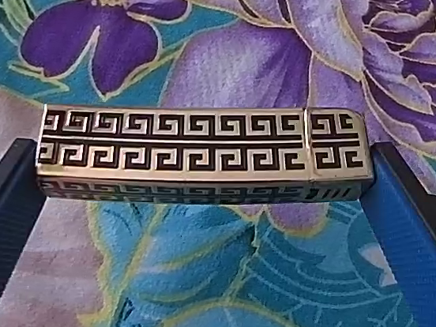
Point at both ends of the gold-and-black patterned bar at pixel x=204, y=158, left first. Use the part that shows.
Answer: x=37, y=150 and x=372, y=153
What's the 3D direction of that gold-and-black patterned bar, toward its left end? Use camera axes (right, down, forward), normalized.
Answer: [-1.00, -0.01, -0.04]
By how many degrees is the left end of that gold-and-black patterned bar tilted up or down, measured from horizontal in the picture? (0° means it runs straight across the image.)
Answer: 1 deg up
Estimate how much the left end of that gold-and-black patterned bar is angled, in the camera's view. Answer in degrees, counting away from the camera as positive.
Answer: -1
